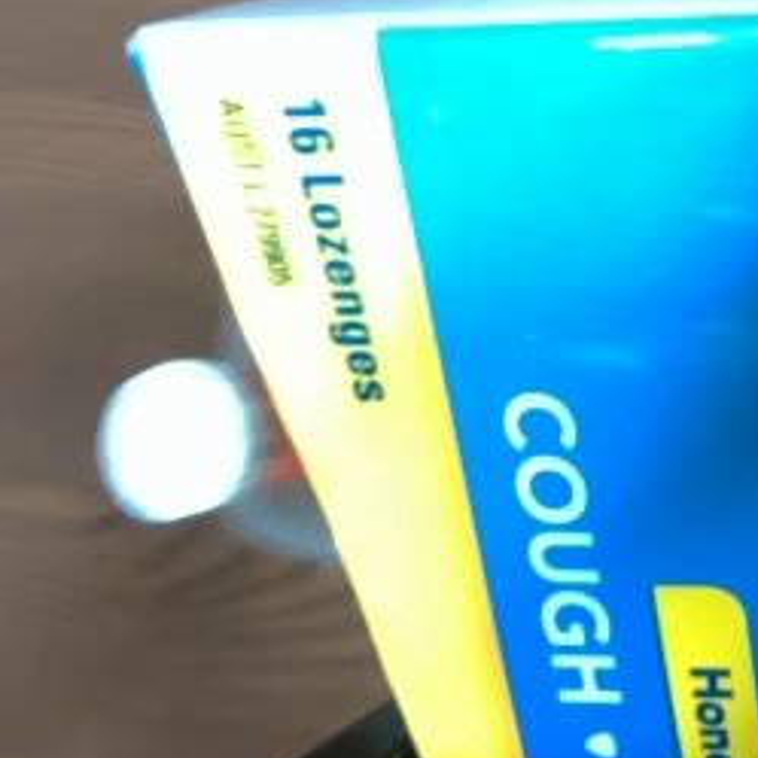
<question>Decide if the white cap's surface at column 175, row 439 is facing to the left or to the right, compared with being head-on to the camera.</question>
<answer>left</answer>
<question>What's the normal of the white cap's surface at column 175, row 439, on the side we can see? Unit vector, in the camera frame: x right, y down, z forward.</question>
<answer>x=-0.70, y=0.03, z=-0.72</answer>
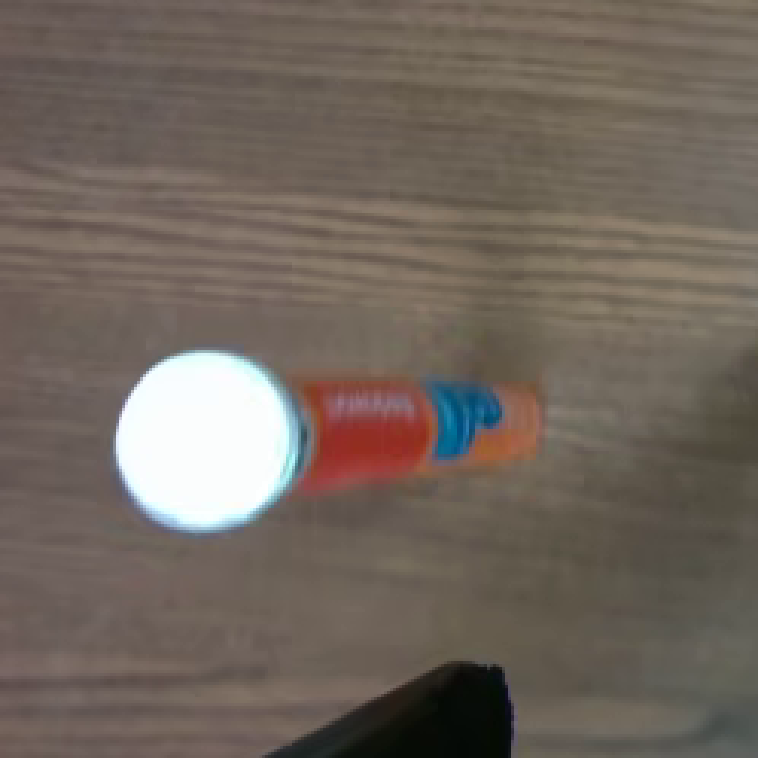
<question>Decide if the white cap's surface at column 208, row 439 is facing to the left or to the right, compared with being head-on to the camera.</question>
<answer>left</answer>
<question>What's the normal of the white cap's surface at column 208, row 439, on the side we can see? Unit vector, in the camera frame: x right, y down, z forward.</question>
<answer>x=-0.46, y=0.04, z=-0.89</answer>
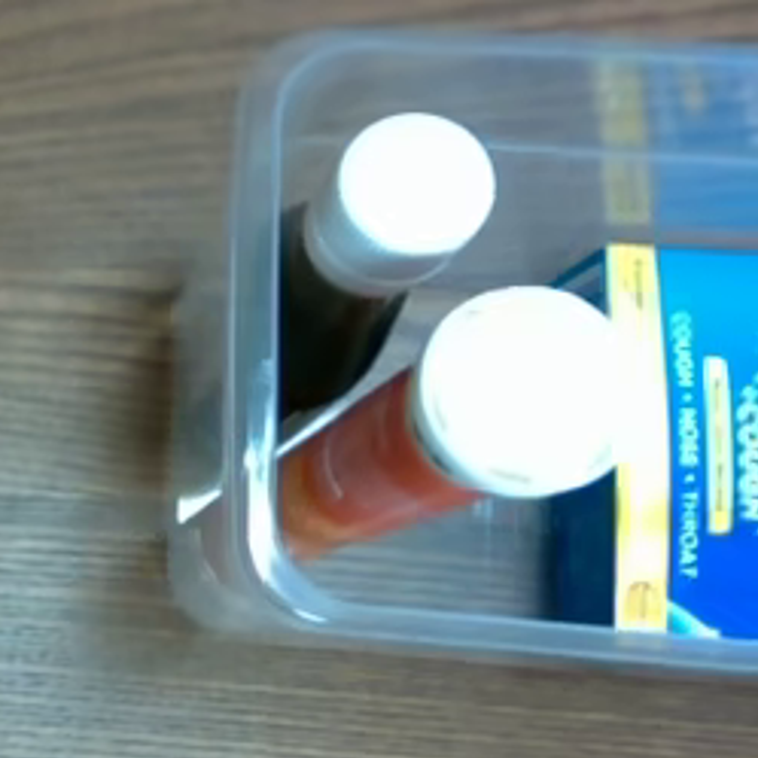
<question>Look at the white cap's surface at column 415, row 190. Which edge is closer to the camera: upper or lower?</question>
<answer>lower</answer>
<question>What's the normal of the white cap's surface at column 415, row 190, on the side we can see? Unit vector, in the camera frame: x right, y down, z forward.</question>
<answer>x=0.35, y=-0.27, z=-0.90</answer>
